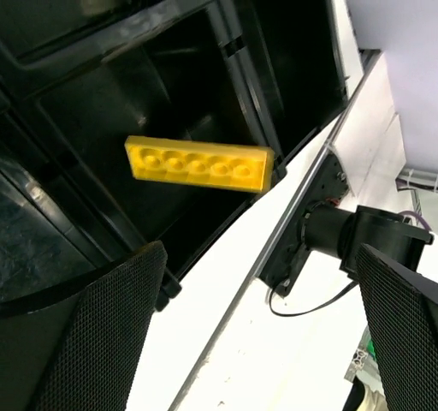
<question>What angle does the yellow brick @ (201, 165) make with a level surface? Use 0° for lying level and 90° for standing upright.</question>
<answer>63 deg</answer>
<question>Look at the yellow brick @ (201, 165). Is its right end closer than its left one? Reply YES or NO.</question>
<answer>YES</answer>
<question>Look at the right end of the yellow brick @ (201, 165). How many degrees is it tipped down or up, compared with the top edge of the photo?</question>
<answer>6 deg down</answer>
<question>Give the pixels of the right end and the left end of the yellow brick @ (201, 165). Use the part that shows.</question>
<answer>(271, 171) and (124, 157)</answer>
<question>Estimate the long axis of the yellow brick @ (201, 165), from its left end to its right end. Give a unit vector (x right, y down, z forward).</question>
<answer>x=0.93, y=0.11, z=-0.34</answer>
